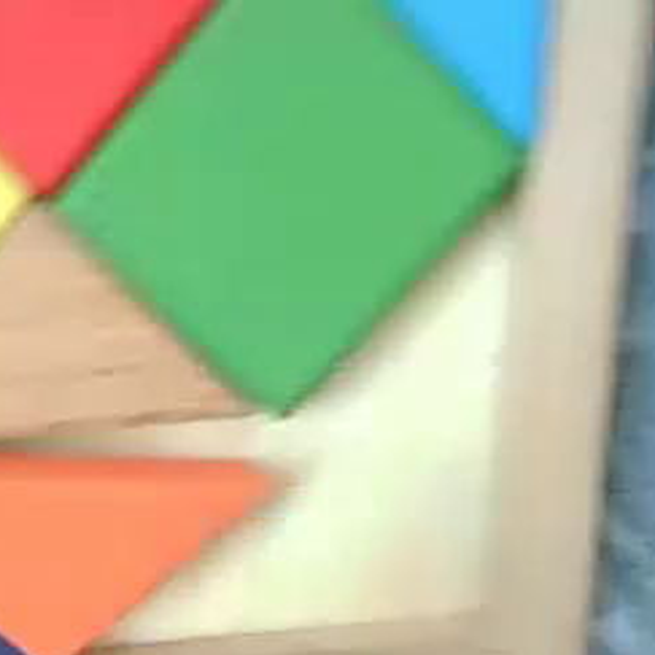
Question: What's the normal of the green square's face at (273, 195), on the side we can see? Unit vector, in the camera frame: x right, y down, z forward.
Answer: x=0.20, y=0.16, z=-0.97

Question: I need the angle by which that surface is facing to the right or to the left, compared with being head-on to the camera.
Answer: right by 9°

